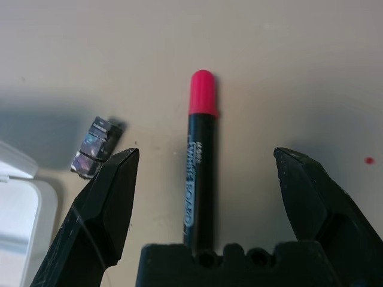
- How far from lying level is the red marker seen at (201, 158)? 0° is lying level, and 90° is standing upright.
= 2 deg.
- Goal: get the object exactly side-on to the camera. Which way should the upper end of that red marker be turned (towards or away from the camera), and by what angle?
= Turn it 9 deg towards the camera.
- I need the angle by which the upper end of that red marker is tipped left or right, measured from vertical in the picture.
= 3 deg right.
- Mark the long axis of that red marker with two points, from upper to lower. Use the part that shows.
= (204, 70) and (197, 249)
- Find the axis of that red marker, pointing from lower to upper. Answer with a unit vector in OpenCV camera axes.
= [0.05, -0.98, 0.19]
